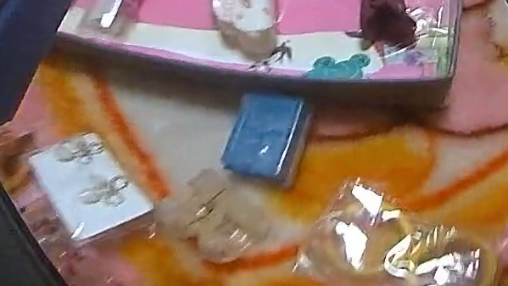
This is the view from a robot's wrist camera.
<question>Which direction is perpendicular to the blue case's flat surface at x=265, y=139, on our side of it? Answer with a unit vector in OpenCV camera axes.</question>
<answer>(-0.27, -0.26, -0.93)</answer>
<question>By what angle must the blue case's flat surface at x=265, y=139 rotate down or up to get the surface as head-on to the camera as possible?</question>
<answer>turn it 16° down</answer>
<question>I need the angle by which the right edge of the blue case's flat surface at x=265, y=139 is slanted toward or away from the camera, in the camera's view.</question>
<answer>15° toward</answer>
